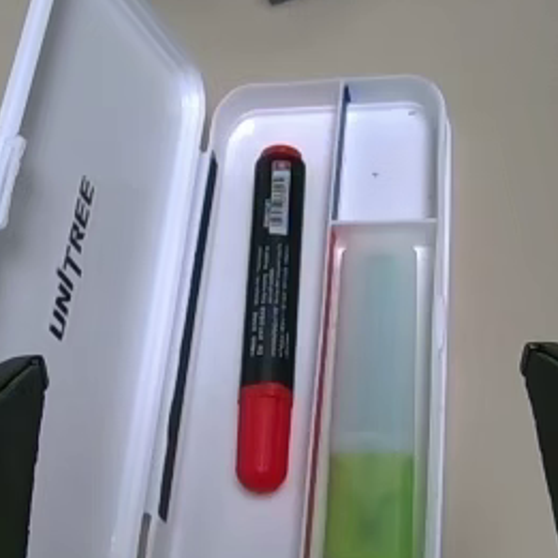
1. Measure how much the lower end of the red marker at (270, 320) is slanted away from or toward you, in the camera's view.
24° toward
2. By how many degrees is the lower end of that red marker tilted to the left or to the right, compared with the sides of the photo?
4° left
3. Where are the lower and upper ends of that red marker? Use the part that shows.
(259, 492) and (281, 146)
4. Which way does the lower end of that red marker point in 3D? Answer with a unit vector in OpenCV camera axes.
x=-0.05, y=0.90, z=-0.44
